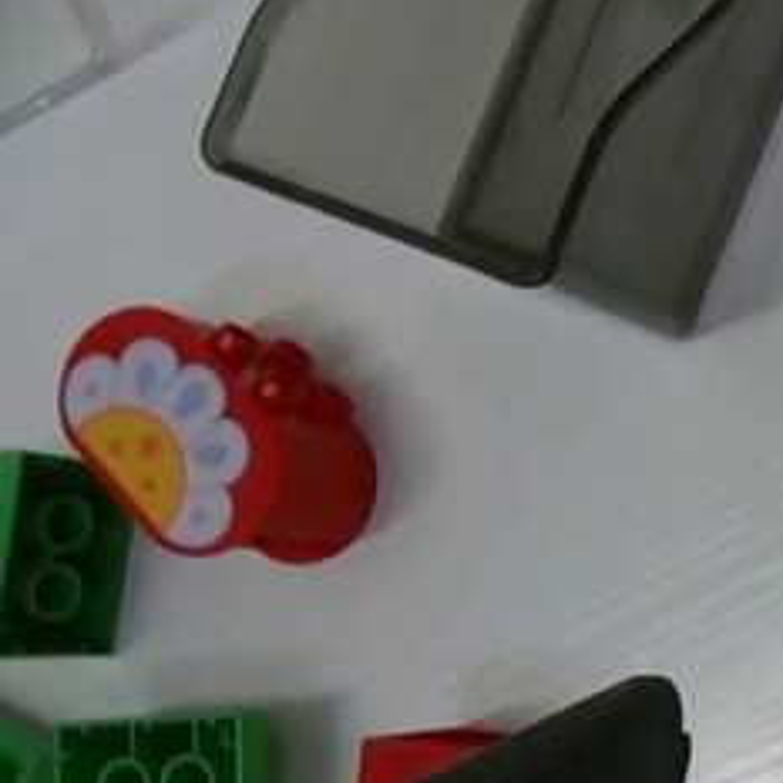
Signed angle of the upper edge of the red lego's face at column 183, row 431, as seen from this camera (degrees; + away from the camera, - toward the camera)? 12
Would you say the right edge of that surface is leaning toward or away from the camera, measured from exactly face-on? Toward.
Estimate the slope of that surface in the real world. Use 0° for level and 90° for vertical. 2°.
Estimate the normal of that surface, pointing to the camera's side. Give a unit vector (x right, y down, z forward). x=-0.57, y=-0.19, z=-0.80
